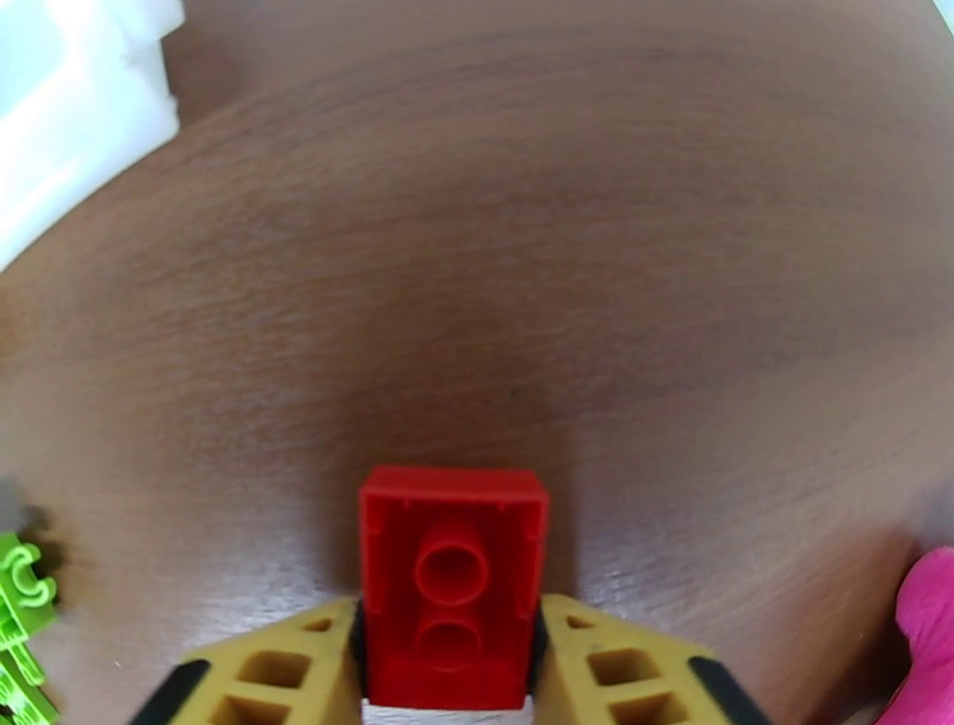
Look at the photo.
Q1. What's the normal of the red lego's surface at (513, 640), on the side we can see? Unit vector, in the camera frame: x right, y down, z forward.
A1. (0.07, -0.09, -0.99)

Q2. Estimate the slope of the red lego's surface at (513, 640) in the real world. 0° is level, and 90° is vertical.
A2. 7 degrees

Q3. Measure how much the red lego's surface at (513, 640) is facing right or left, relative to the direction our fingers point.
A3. 3 degrees right

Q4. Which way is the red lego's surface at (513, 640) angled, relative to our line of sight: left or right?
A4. right

